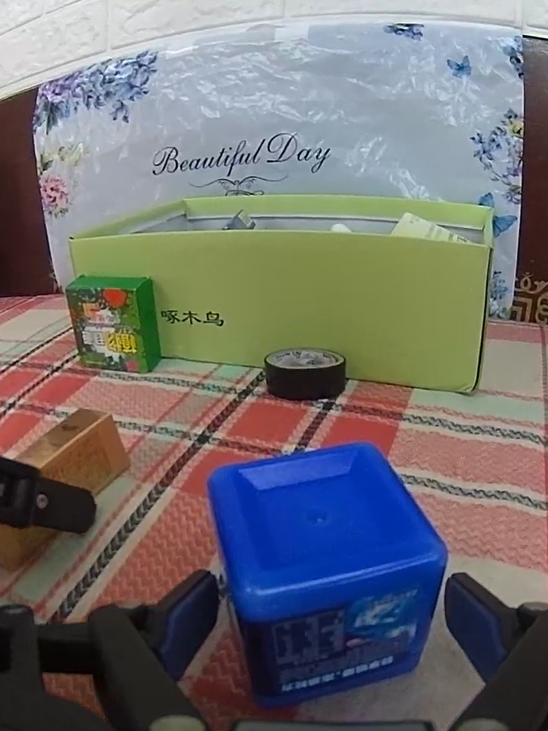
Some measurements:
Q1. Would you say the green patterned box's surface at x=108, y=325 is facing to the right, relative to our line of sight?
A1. No.

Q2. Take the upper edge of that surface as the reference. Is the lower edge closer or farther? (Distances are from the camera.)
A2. Farther.

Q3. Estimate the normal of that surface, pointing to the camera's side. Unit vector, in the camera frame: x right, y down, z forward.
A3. x=-0.32, y=0.45, z=-0.83

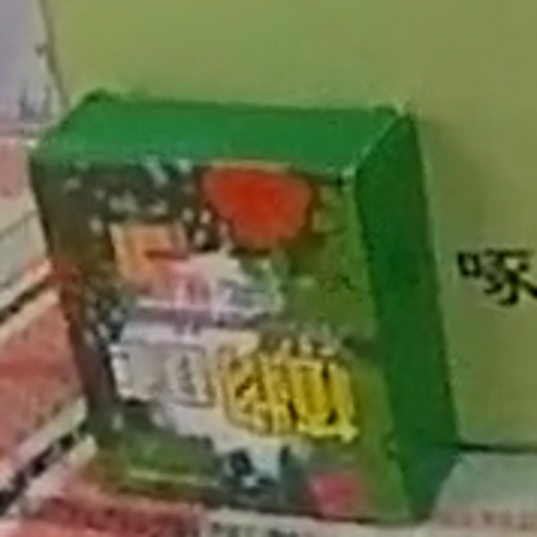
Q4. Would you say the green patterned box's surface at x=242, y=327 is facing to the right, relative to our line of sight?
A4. No.

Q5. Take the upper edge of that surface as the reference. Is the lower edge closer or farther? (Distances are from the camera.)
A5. Farther.

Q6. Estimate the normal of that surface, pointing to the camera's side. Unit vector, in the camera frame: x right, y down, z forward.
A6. x=-0.49, y=0.44, z=-0.75

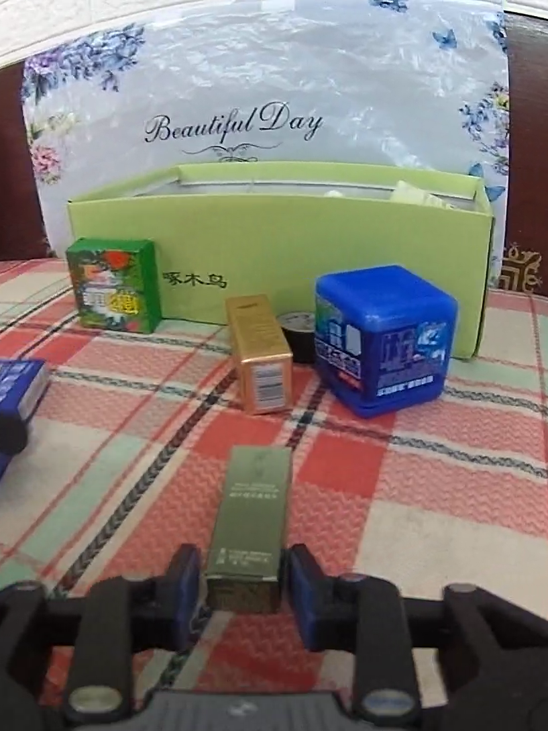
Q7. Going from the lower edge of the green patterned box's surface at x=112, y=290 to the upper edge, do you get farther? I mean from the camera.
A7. No.

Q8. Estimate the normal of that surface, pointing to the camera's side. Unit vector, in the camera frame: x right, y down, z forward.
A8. x=-0.29, y=0.51, z=-0.81

